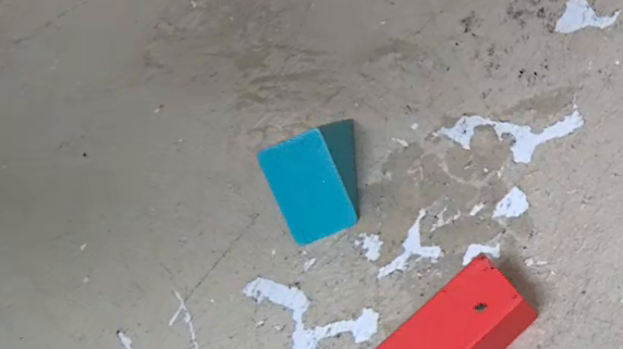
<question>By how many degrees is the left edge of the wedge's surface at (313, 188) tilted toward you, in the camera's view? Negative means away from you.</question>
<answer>-21</answer>
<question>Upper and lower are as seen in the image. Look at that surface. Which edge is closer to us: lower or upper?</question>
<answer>Upper.</answer>
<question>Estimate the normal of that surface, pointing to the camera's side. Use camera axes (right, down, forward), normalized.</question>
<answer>x=-0.36, y=0.14, z=-0.92</answer>
